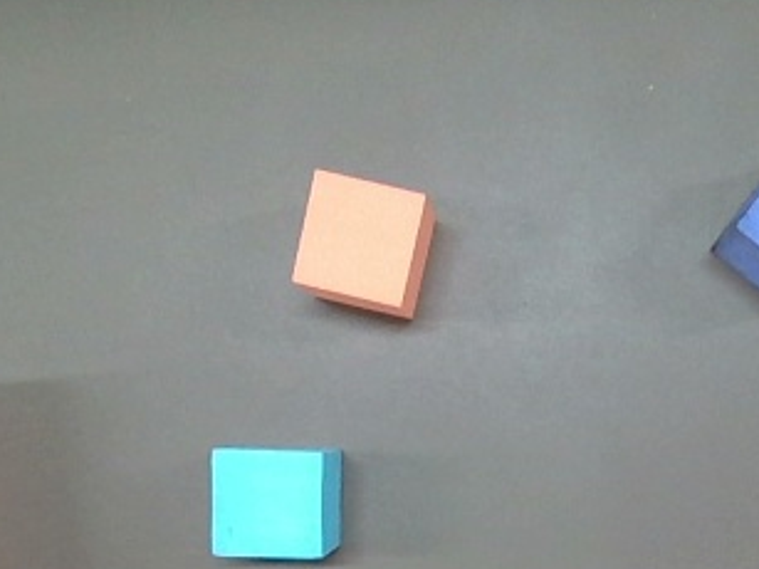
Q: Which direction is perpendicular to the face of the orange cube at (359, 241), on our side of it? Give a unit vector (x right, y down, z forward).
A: [-0.15, -0.15, -0.98]
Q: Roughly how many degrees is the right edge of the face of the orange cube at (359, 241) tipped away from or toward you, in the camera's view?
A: toward by 10 deg
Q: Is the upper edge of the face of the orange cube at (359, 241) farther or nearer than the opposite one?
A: farther
